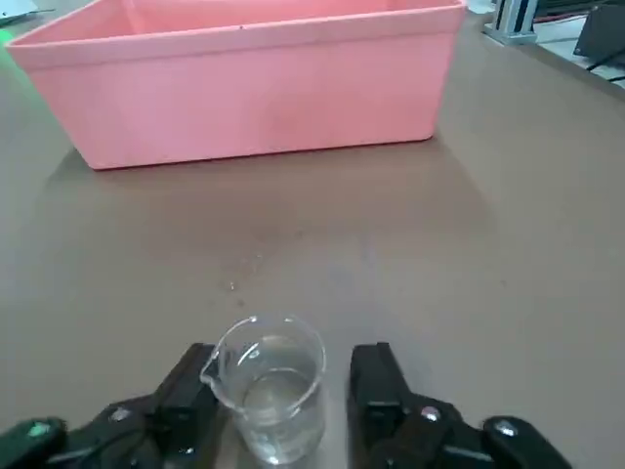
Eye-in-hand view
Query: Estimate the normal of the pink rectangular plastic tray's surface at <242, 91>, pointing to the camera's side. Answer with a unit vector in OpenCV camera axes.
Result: [0.06, 0.72, -0.69]
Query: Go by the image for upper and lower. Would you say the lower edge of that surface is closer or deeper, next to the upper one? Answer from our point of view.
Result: deeper
